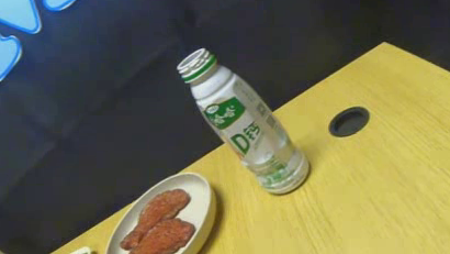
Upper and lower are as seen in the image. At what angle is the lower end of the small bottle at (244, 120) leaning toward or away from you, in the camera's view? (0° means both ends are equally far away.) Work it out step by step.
Ends: lower (297, 187); upper (190, 54)
Axis, upper to lower (right, down, forward): (0.57, 0.78, 0.26)
Result: away from me by 17 deg

